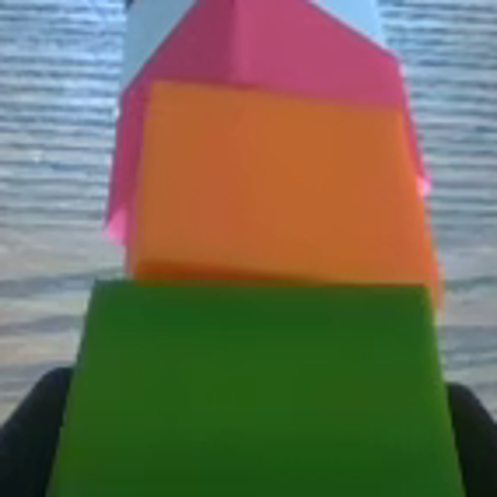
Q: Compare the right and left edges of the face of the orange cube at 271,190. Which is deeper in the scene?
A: the right edge
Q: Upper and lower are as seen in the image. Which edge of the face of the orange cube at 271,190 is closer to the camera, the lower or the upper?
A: the lower edge
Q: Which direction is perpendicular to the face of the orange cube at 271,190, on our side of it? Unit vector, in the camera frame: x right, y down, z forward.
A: [0.15, -0.71, -0.69]
